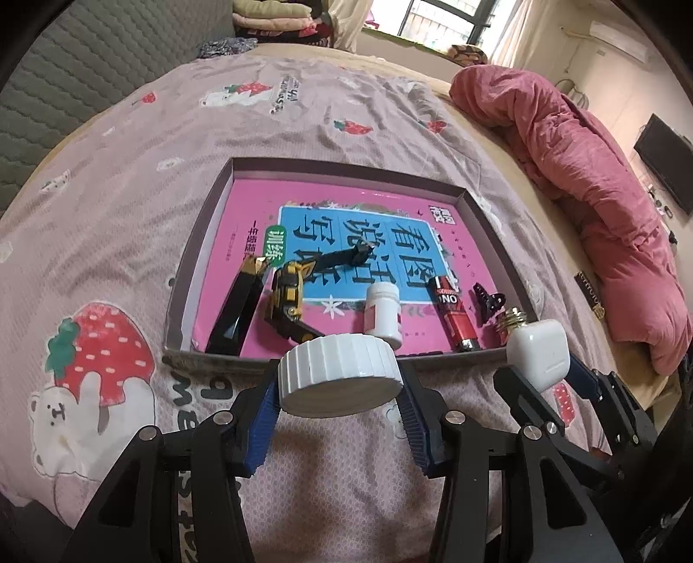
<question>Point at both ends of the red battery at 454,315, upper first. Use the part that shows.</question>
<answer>435,277 and 472,353</answer>
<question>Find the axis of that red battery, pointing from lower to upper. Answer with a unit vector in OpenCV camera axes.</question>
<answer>x=-0.26, y=-0.79, z=0.56</answer>
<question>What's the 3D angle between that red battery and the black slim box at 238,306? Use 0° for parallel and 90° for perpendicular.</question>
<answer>24°.</answer>
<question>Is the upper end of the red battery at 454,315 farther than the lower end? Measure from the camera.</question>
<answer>Yes.</answer>
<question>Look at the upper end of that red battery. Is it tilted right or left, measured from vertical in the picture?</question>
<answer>Left.</answer>
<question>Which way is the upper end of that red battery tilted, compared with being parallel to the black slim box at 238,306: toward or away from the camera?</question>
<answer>Toward.</answer>
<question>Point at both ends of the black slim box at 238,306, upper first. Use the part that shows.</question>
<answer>259,255 and 220,358</answer>
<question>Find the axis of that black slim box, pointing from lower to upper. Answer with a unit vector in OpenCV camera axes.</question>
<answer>x=0.15, y=-0.80, z=0.58</answer>
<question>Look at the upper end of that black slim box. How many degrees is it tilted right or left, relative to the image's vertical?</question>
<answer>Right by 21°.</answer>
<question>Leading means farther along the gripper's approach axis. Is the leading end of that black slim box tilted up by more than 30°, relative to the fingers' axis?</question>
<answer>Yes.</answer>
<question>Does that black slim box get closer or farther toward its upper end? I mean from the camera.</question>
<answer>Farther.</answer>
